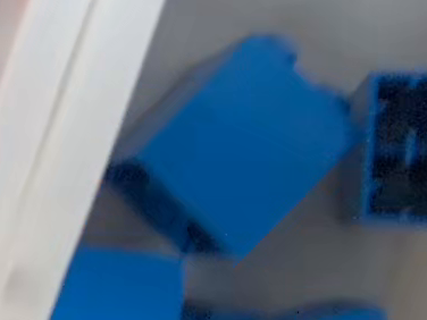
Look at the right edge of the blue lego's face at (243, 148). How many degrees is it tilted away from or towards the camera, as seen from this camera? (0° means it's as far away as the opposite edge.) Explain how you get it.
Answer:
Normal (right, down, forward): (0.40, -0.11, -0.91)
Result: Away by 25 degrees
